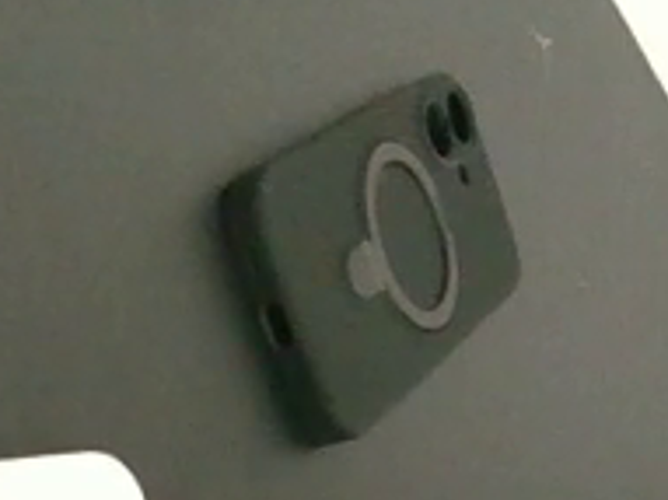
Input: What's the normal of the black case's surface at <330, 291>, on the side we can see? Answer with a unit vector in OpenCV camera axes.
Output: [0.85, -0.27, -0.46]
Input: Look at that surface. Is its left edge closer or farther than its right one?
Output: Closer
